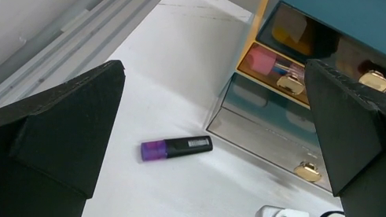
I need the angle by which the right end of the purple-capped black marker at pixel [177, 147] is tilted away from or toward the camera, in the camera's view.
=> away by 20°
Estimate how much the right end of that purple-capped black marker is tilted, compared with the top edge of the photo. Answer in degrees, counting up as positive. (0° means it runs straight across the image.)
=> 8
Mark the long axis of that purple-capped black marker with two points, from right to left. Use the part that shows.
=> [212, 142] and [140, 152]
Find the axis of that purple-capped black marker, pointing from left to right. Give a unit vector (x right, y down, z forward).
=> x=0.92, y=-0.06, z=0.39
